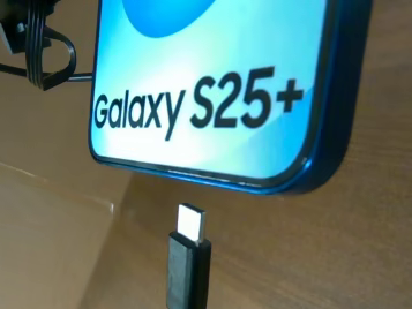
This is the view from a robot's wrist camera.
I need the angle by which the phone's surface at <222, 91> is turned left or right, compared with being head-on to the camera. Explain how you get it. Normal (right, down, forward): [-0.71, -0.14, -0.69]
Result: Left by 44 degrees.
